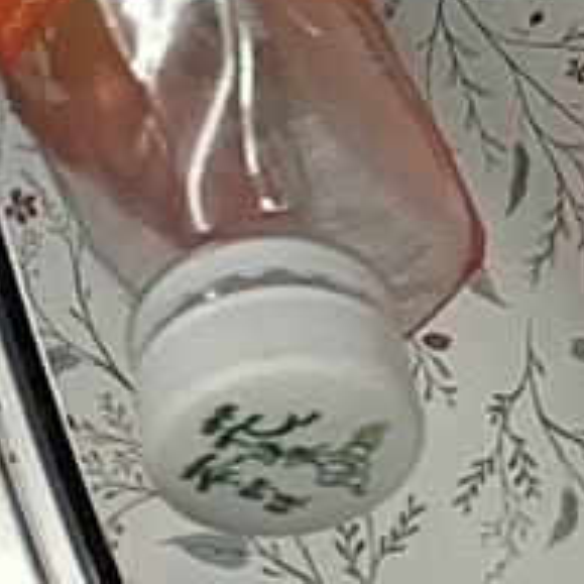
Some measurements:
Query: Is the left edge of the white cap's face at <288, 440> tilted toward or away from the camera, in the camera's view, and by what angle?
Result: Toward by 8°.
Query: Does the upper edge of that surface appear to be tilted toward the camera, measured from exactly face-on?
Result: Yes.
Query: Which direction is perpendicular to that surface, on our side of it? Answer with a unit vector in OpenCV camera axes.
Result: (0.08, 0.68, -0.73)
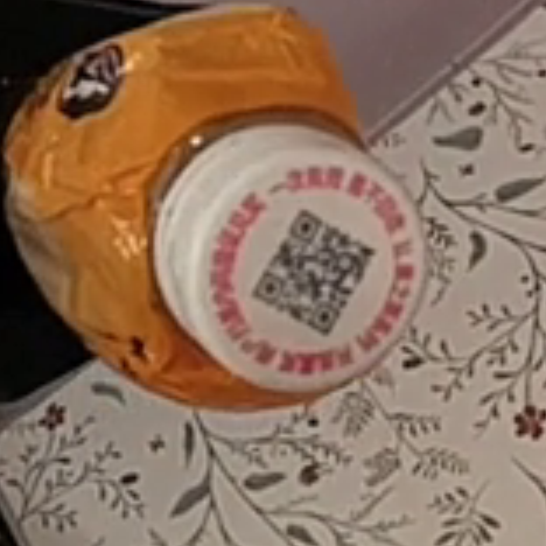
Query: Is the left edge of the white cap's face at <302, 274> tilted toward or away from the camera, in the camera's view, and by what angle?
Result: Toward by 13°.
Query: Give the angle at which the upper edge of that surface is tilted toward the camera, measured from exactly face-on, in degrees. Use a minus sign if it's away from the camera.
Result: 12
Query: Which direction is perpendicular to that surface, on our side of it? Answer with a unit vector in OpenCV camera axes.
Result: (0.20, 0.20, -0.96)
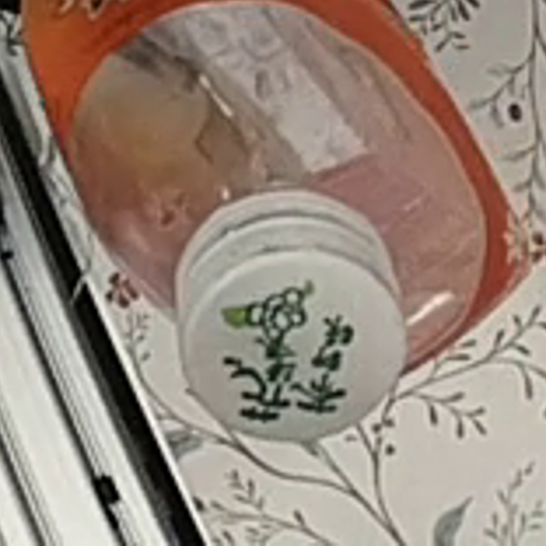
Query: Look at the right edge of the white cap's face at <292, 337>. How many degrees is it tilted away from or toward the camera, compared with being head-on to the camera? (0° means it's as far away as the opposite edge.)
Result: Away by 4°.
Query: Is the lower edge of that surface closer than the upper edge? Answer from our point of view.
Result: No.
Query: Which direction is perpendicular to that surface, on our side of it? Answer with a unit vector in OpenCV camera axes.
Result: (0.06, 0.31, -0.95)
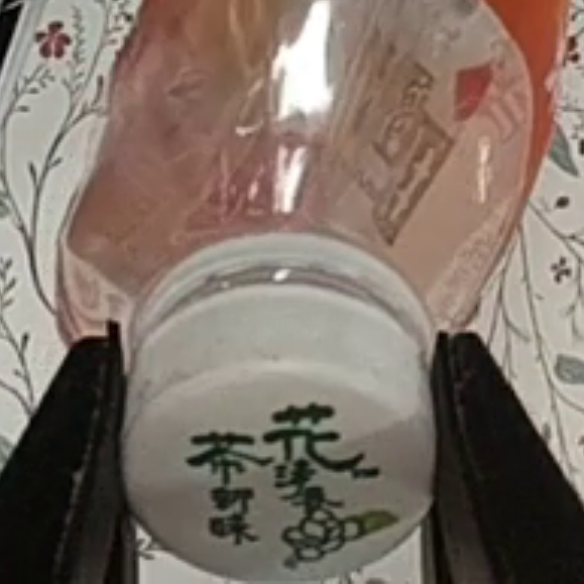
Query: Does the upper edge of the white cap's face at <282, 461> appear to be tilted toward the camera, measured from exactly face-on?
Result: Yes.
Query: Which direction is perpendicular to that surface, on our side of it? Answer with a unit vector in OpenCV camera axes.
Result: (0.03, 0.52, -0.85)
